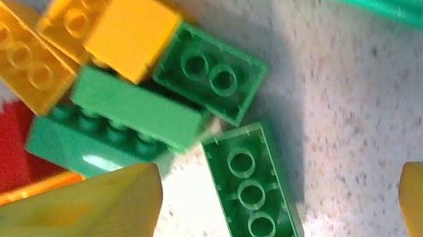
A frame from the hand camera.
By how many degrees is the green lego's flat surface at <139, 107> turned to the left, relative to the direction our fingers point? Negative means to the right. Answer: 7
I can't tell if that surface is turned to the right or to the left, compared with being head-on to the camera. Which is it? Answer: to the left
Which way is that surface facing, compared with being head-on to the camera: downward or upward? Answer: downward
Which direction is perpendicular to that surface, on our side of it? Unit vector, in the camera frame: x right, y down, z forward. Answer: x=-0.30, y=0.17, z=-0.94
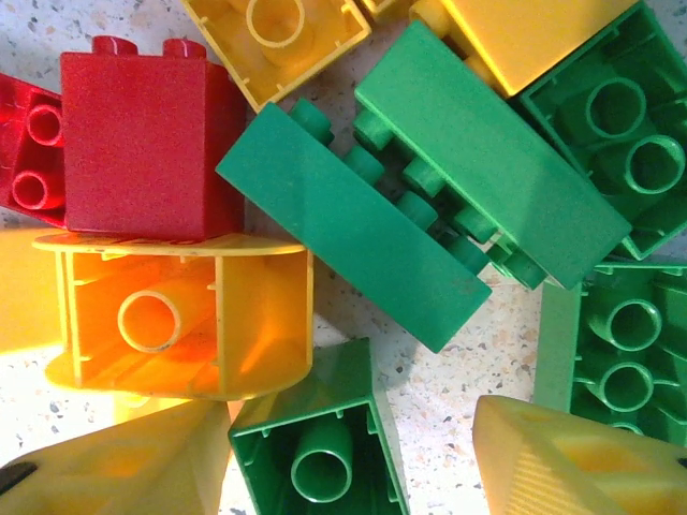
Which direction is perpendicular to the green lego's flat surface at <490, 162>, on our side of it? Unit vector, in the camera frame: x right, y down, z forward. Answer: x=-0.05, y=0.16, z=-0.99
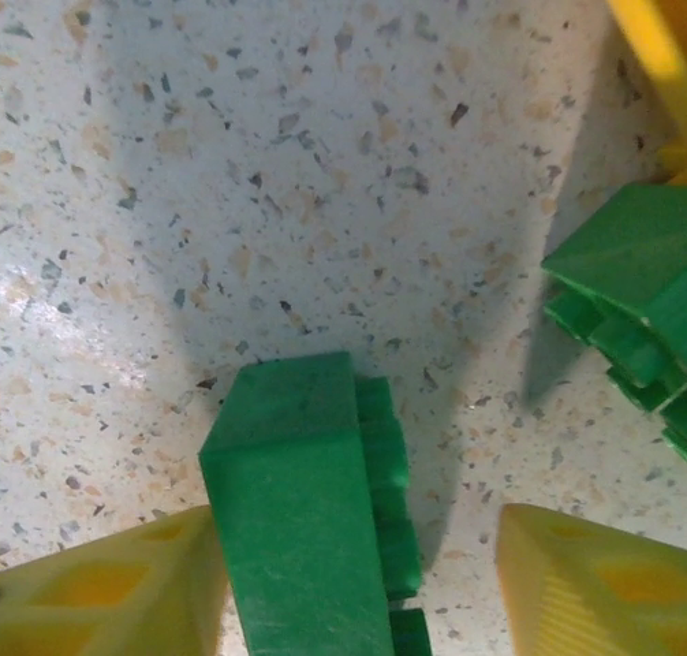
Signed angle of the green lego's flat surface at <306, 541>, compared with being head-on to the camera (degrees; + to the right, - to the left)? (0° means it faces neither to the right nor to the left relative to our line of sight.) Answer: -3
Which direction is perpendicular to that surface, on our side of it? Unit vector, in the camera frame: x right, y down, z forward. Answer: x=0.01, y=0.25, z=-0.97
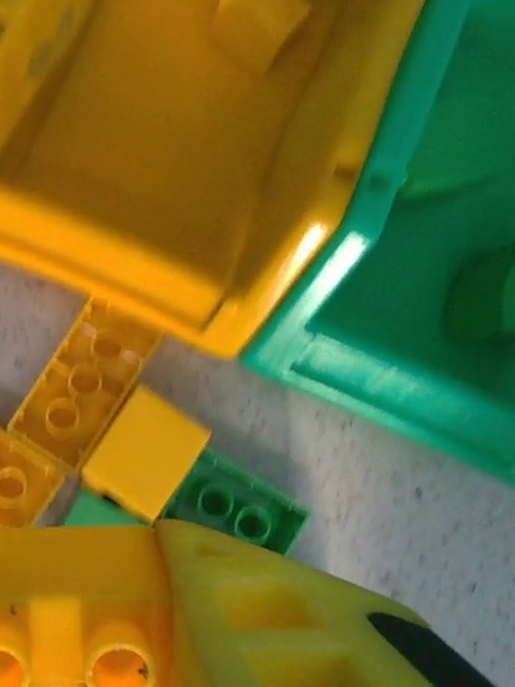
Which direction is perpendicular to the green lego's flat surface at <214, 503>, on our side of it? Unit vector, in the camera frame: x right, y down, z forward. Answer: x=0.35, y=-0.12, z=-0.93
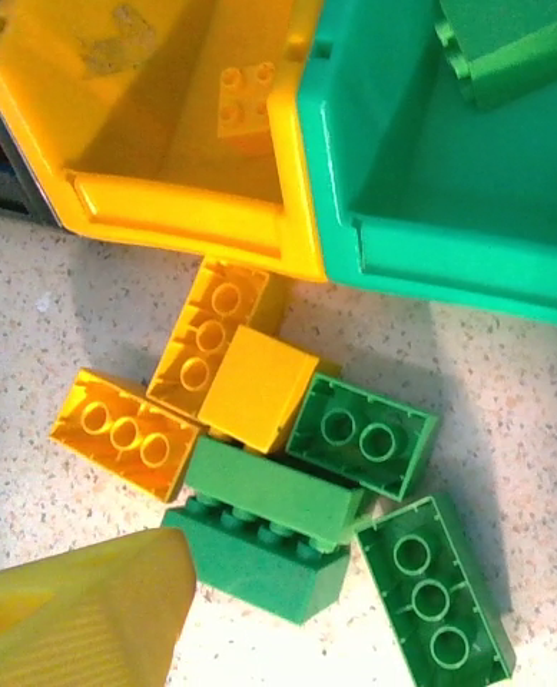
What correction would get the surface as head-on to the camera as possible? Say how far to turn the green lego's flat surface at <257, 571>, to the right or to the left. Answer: turn it 31° to the right
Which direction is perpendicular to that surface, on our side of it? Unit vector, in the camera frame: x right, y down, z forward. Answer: x=-0.48, y=-0.18, z=-0.86
